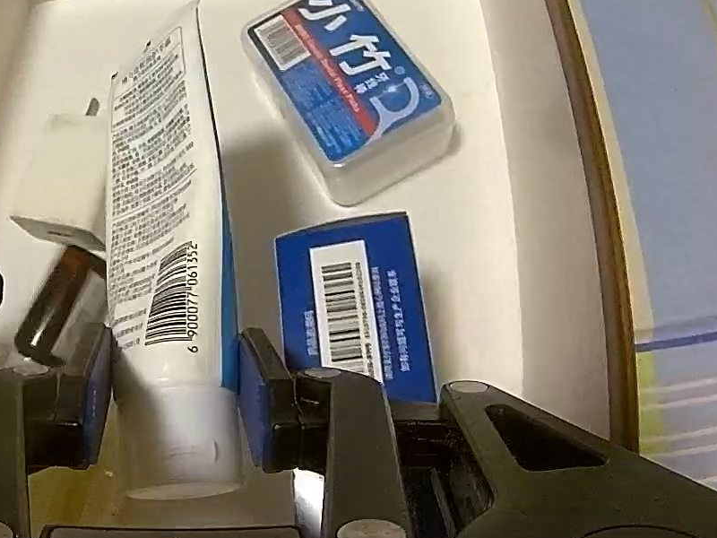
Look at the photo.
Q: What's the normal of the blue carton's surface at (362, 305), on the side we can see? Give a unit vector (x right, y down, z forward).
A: x=-0.06, y=-0.35, z=-0.93
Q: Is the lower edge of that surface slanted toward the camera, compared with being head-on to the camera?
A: Yep
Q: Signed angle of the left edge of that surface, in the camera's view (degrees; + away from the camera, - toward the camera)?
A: 3
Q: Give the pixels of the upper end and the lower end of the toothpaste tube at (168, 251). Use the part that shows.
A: (153, 4) and (184, 498)
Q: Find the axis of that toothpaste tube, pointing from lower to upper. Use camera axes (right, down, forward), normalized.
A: x=-0.22, y=-0.84, z=0.50
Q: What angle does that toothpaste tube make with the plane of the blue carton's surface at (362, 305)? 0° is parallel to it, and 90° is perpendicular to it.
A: 9 degrees
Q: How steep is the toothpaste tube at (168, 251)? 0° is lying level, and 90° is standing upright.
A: 10 degrees
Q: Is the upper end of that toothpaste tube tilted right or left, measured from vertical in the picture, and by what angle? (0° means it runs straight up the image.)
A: 4 degrees left
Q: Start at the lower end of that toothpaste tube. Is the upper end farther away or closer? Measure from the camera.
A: Farther away
